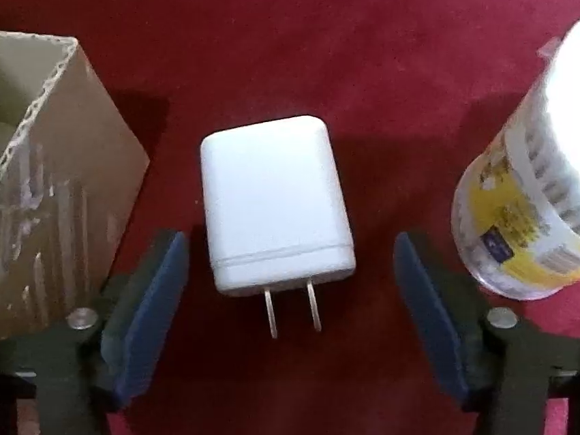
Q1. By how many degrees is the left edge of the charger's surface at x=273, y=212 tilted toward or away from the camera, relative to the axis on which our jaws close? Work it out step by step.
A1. Normal (right, down, forward): (-0.08, -0.24, -0.97)
Line between the fingertips: (1.00, 0.00, 0.00)
Result: Away from the camera by 5°.

